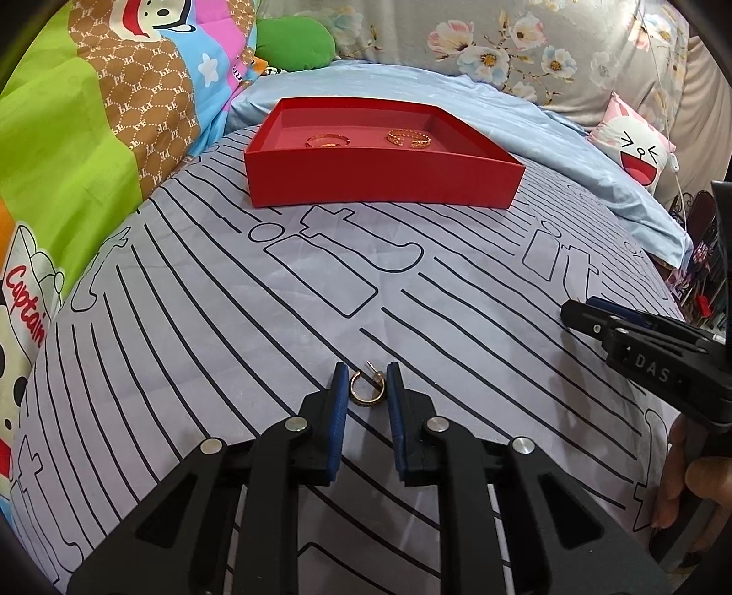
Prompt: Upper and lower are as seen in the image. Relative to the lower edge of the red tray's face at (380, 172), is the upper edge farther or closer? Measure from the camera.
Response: closer

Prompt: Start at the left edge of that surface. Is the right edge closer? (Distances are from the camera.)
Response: no

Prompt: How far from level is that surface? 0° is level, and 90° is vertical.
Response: 89 deg

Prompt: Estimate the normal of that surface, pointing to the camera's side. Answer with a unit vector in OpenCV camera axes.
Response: x=0.15, y=0.79, z=-0.60

